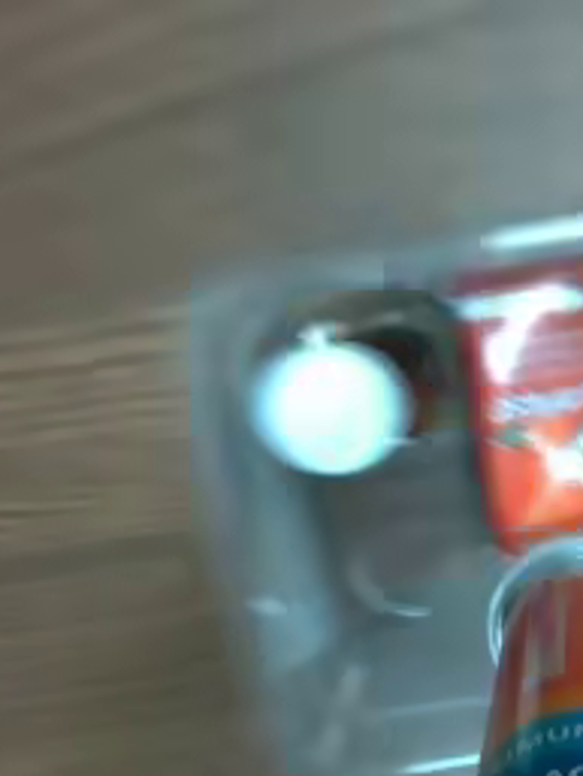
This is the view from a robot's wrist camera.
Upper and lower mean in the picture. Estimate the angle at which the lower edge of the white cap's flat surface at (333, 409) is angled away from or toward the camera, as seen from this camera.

away from the camera by 9°

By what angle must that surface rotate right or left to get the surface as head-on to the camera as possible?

turn it right by 9°

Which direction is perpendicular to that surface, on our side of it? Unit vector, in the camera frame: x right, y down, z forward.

(-0.20, 0.14, -0.97)

